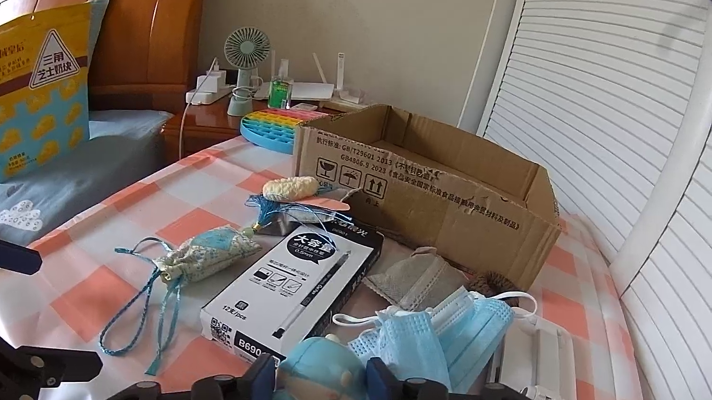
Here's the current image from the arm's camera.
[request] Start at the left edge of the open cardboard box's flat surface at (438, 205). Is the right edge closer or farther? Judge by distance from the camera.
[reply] closer
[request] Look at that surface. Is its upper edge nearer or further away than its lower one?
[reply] nearer
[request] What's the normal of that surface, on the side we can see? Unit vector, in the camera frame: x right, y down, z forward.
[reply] [-0.40, 0.35, -0.85]
